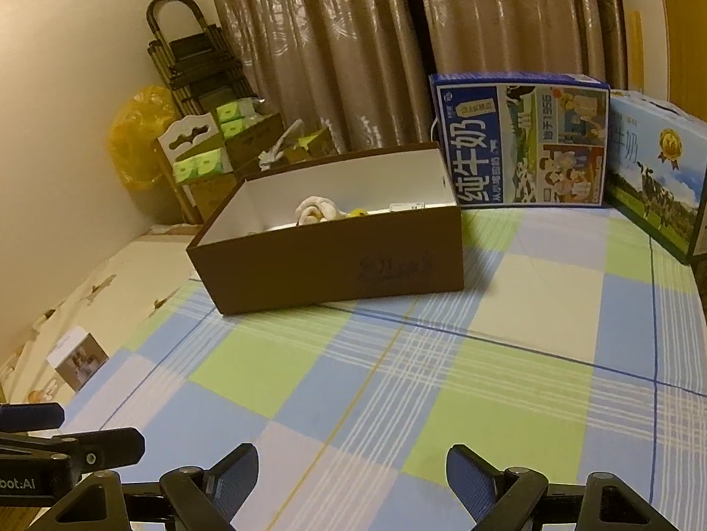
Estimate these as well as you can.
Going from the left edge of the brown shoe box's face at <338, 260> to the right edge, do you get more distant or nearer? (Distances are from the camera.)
Nearer
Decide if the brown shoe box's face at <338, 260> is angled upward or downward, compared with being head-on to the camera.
Downward
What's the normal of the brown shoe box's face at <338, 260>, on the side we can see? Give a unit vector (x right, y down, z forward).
(-0.09, 0.58, -0.81)
